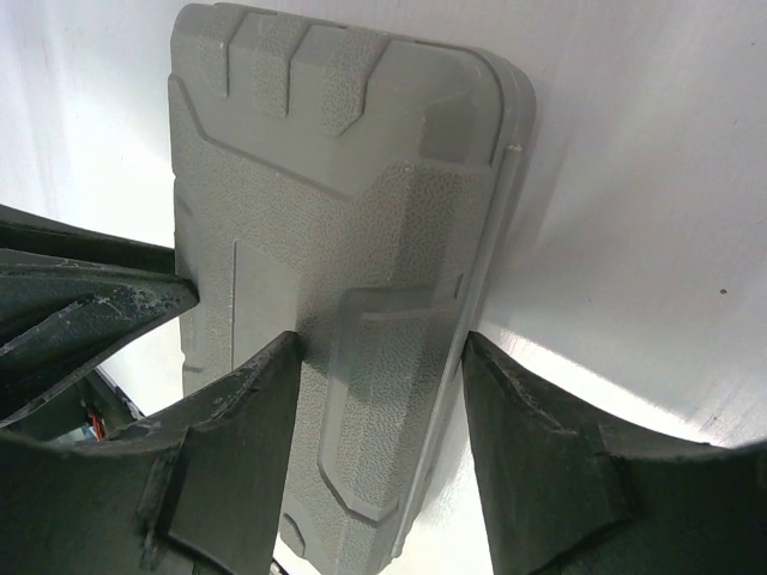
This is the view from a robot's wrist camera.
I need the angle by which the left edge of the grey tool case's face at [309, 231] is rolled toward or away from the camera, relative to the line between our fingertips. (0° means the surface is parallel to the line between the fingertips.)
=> 38° away
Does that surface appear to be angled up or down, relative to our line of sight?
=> down
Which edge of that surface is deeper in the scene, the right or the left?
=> left
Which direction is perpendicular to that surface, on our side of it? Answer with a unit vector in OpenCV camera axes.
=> x=-0.61, y=0.28, z=-0.74
